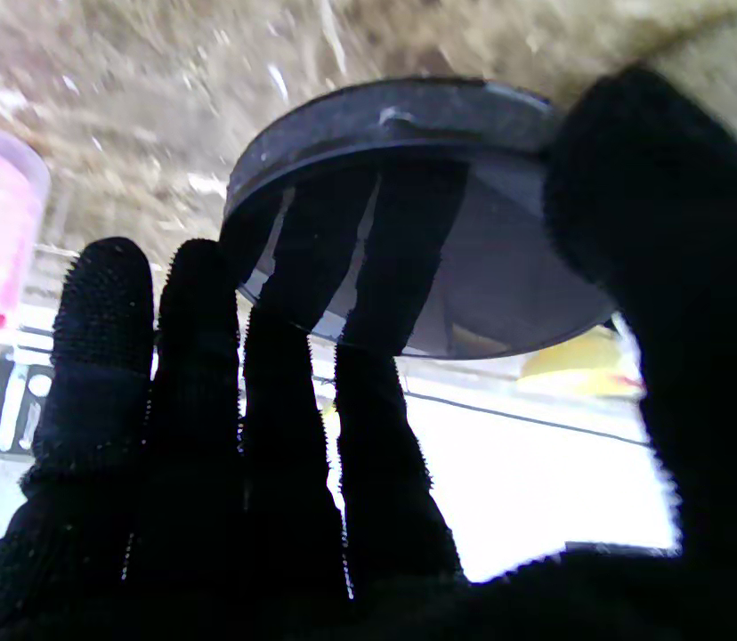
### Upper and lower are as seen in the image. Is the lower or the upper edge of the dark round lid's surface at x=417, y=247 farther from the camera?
the lower edge

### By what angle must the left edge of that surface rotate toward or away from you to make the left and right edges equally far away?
0 deg

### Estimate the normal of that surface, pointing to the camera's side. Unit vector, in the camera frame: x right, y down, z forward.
(-0.07, 0.82, -0.56)

